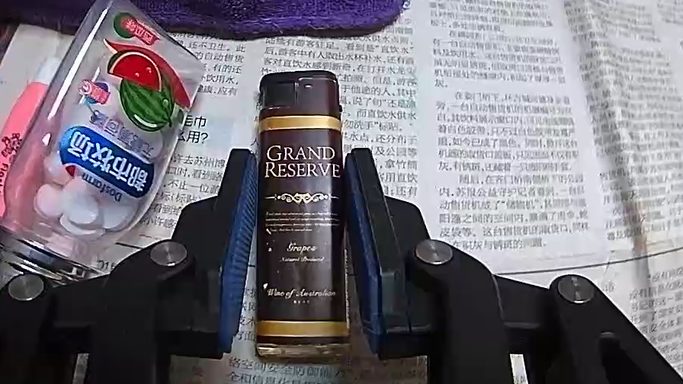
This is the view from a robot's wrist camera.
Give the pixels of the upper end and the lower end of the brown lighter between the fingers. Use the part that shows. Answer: [296, 71] and [301, 361]
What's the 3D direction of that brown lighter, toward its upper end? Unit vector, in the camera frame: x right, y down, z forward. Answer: x=-0.05, y=-0.96, z=0.28
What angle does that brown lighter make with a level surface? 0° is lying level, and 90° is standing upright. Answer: 1°.
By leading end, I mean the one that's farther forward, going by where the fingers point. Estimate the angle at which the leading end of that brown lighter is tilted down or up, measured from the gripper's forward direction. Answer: Up by 41°.
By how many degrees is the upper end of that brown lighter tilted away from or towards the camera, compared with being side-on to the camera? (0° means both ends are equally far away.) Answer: Away from the camera by 15°.
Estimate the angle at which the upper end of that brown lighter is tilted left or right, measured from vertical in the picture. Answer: Left by 1°.
